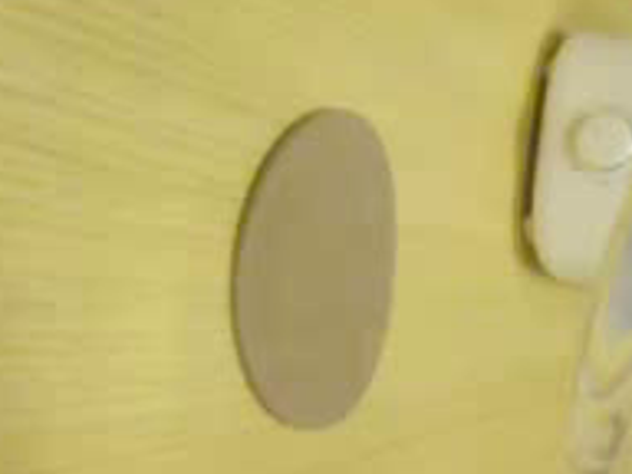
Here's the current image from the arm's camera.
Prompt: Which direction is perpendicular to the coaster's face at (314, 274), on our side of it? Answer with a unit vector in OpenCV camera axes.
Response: (0.85, 0.05, -0.52)

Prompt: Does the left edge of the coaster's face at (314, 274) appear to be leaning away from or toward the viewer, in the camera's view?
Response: toward

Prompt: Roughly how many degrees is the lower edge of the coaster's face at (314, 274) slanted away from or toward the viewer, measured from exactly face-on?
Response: 7° away

